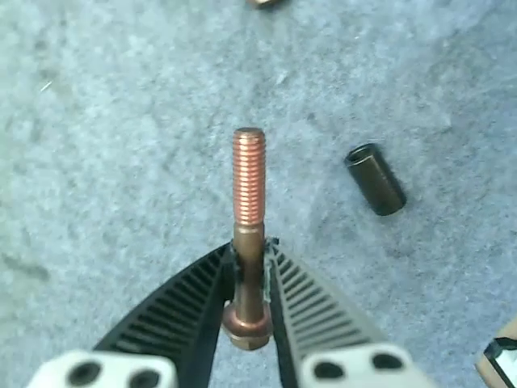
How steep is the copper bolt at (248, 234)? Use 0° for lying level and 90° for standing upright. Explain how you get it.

Ends: upper (249, 128); lower (247, 349)
Axis, lower to upper (right, down, forward): x=0.02, y=-0.95, z=-0.31
Up: x=-0.03, y=0.43, z=-0.90
Result: 8 degrees.

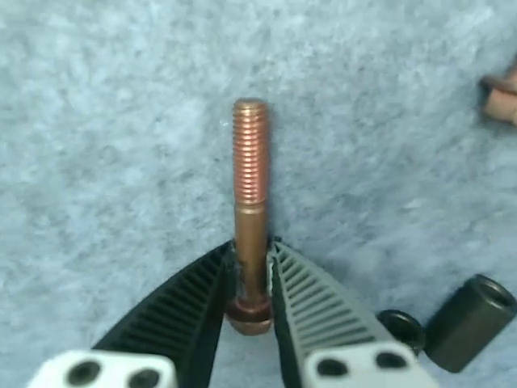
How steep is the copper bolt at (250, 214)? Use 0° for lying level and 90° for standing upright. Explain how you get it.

Ends: upper (247, 99); lower (252, 335)
Axis, lower to upper (right, down, forward): x=-0.01, y=-0.90, z=-0.43
Up: x=-0.01, y=0.51, z=-0.86
Result: 5 degrees.

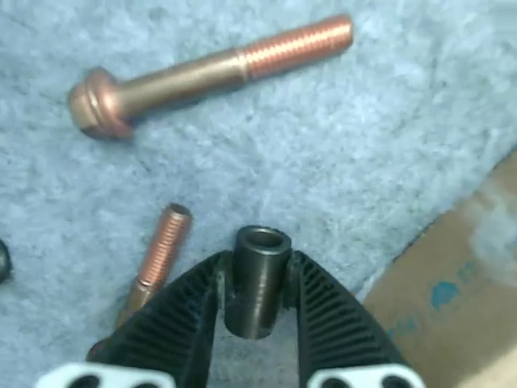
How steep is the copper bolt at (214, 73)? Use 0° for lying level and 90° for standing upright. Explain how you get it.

Ends: right (352, 30); left (72, 117)
Axis, left to right (right, down, forward): x=0.96, y=-0.28, z=-0.07
Up: x=-0.05, y=0.38, z=-0.92
Result: 5 degrees.

